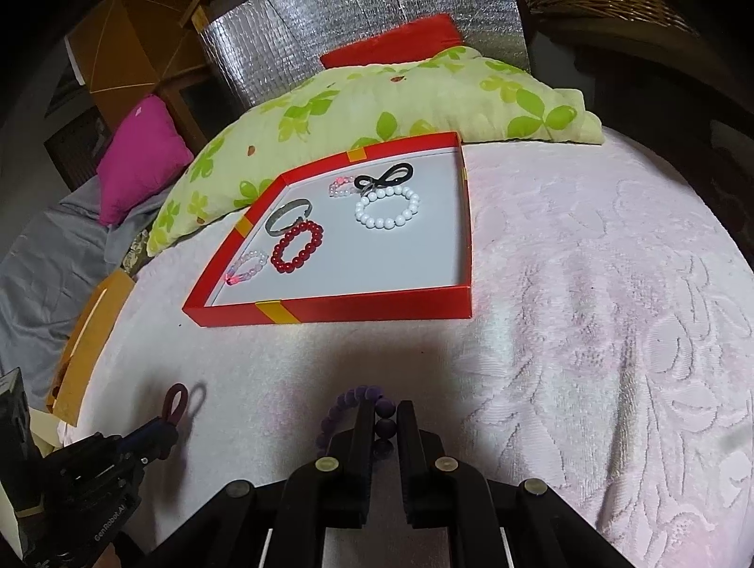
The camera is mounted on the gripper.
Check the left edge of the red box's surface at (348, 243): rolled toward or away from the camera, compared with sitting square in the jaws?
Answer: Away.
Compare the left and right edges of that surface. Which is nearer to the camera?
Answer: Right.
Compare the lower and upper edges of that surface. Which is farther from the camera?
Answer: Upper.
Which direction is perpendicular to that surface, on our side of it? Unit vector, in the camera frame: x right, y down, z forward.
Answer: (-0.30, -0.65, -0.70)
